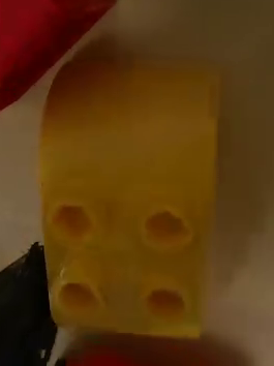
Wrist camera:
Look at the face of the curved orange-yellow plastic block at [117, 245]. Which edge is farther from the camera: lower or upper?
lower

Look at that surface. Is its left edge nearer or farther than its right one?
farther

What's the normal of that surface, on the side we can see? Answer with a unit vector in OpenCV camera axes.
[-0.17, 0.41, -0.89]

